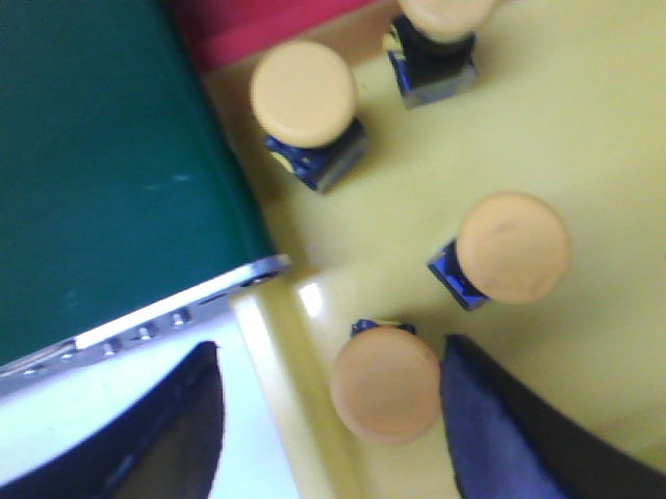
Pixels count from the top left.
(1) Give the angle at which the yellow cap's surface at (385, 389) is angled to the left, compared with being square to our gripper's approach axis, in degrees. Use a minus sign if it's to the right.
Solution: 2
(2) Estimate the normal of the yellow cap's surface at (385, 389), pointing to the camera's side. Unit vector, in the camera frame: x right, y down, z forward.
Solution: x=-0.04, y=-0.16, z=-0.99
